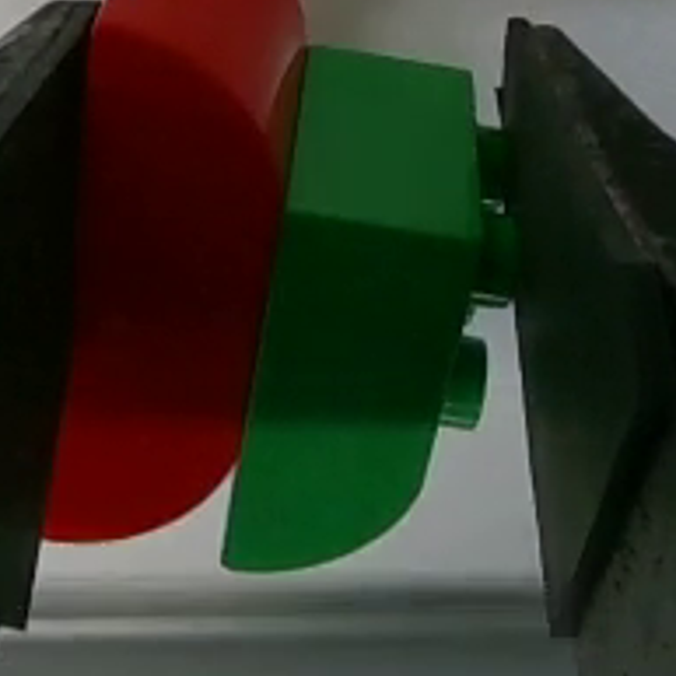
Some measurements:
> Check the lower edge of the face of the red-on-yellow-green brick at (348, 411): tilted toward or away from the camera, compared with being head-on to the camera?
away
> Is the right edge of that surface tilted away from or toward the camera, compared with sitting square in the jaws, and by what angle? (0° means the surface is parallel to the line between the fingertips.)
away by 2 degrees
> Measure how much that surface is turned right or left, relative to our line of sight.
right by 2 degrees
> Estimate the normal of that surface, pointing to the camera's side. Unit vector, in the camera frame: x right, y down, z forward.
x=0.01, y=0.65, z=-0.76
